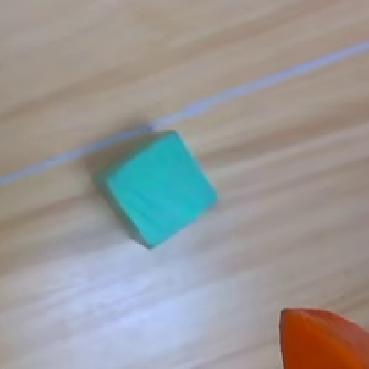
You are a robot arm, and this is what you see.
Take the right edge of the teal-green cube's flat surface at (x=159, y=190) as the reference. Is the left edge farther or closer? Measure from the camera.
Closer.
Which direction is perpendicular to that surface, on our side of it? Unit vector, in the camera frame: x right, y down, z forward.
(0.23, 0.03, -0.97)
